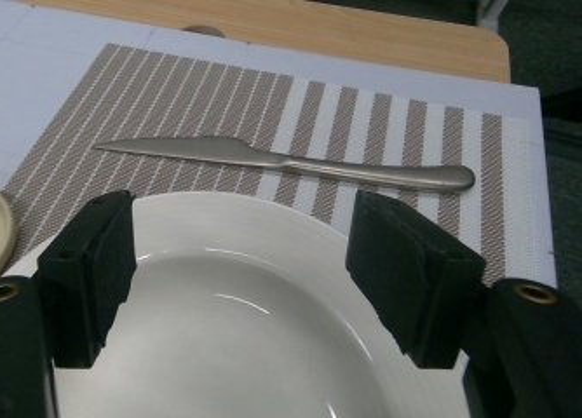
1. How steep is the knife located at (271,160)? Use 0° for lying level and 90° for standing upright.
2 deg.
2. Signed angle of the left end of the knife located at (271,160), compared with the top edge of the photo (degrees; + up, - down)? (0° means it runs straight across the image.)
7
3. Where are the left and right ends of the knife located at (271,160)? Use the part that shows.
(93,137) and (473,186)
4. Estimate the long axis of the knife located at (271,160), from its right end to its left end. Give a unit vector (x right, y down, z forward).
[-0.99, -0.15, -0.03]
